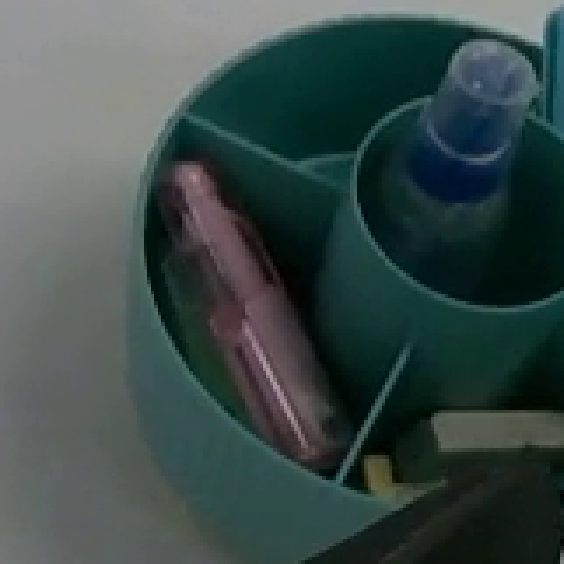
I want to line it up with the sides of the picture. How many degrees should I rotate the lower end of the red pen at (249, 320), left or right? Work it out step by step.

Ends: lower (320, 470); upper (176, 164)
Result: Turn it 25 degrees left.

